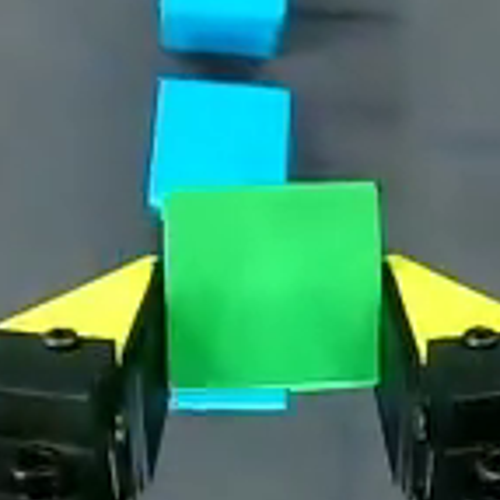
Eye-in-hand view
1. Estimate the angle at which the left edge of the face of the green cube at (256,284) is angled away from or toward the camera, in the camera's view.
Away from the camera by 3°.
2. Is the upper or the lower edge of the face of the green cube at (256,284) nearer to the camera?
The lower edge.
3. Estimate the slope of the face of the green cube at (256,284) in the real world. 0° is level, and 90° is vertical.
11°.
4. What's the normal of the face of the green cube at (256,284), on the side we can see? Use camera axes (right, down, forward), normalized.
(-0.05, -0.24, -0.97)
